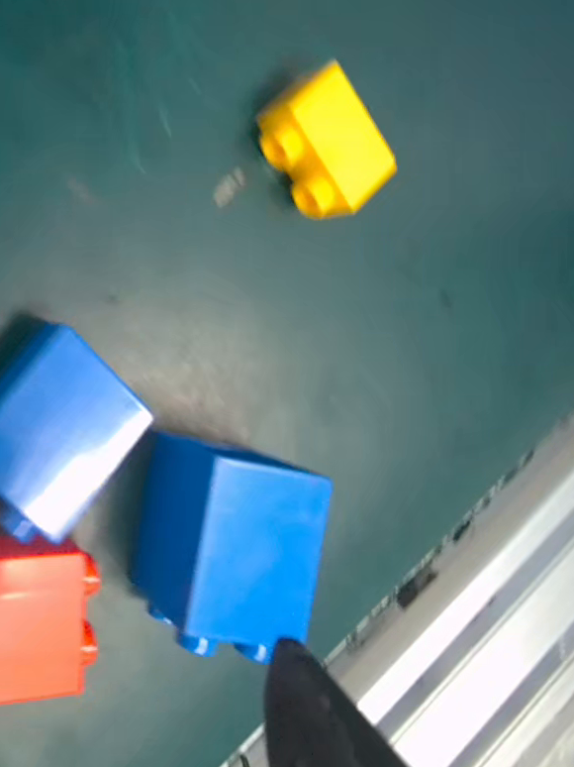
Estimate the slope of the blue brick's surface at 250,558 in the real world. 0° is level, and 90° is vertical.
3°
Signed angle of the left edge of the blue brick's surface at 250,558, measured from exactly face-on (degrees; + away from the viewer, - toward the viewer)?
-31
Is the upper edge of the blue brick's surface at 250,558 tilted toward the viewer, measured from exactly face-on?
yep
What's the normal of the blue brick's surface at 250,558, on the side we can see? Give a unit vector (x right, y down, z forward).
(0.54, 0.14, -0.83)
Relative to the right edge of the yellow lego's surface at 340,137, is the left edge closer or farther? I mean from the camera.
closer
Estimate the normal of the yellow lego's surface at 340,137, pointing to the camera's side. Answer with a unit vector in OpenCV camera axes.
(0.57, 0.14, -0.81)
